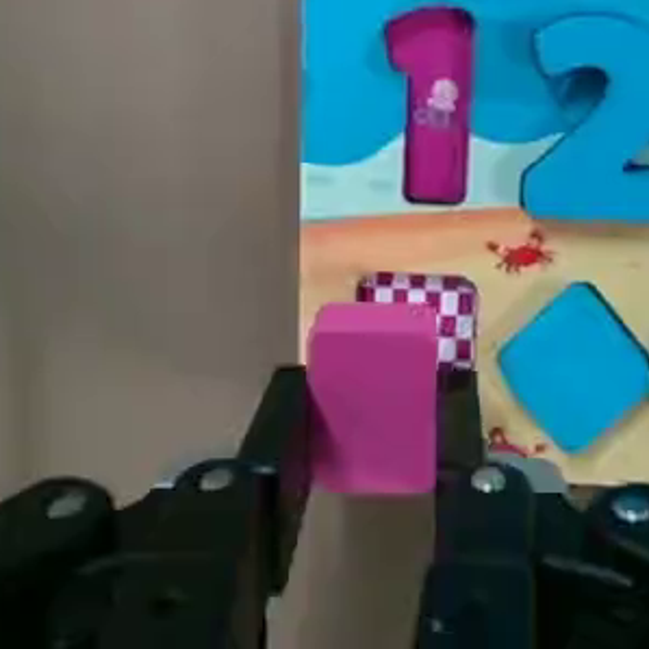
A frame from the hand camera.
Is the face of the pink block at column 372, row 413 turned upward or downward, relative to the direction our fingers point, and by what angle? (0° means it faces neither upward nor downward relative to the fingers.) 0 deg.
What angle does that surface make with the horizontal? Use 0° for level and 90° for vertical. 8 deg.
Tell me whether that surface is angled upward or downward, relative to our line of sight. Down.
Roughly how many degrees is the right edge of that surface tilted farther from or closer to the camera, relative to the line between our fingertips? 3 deg farther.
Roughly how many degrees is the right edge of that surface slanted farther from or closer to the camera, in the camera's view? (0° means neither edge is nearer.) 1 deg closer.
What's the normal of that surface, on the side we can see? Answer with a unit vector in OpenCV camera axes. x=-0.07, y=0.34, z=-0.94
